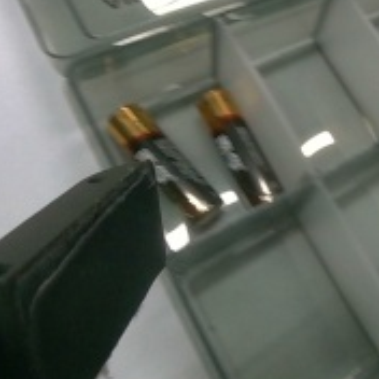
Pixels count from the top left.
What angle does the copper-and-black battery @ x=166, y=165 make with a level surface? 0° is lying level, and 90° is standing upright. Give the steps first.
Ends: upper x=116, y=110; lower x=213, y=217
Axis, lower to upper (right, down, forward): [-0.65, -0.75, 0.08]
Up: [-0.04, -0.28, -0.96]
Result: 9°

